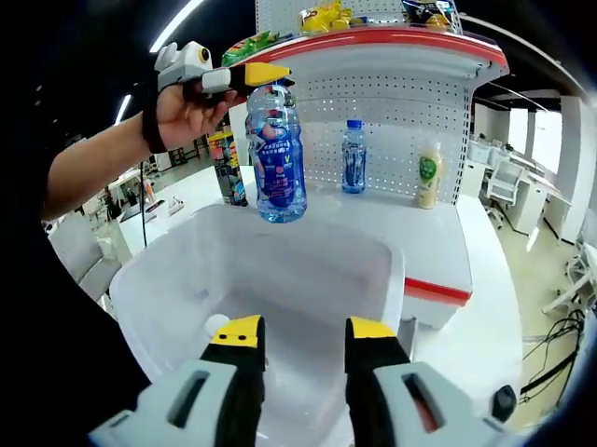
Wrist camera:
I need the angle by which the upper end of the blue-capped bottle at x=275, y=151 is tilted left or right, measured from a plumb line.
left by 1 deg
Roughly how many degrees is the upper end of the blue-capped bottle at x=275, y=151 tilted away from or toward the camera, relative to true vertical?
away from the camera by 7 deg
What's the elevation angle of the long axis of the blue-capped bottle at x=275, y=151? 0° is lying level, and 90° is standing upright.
83 deg
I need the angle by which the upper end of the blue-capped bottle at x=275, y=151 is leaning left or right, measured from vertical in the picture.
left by 8 deg
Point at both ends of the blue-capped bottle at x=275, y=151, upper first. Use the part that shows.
x=266, y=82 and x=287, y=222
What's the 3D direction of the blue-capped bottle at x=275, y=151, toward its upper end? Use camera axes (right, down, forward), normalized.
x=-0.14, y=-0.90, z=-0.41
